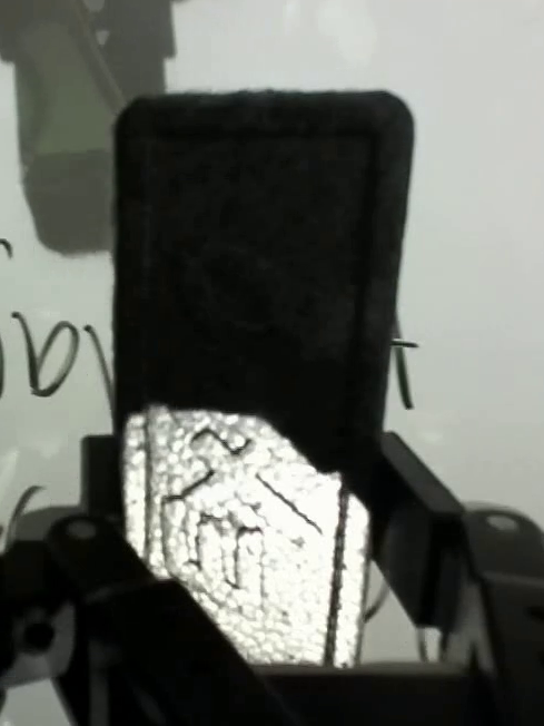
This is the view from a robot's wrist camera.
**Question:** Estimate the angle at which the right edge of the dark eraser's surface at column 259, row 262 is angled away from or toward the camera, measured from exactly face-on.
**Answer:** Away by 6°.

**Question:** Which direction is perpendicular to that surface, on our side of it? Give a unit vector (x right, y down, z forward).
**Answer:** (0.11, 0.14, -0.98)

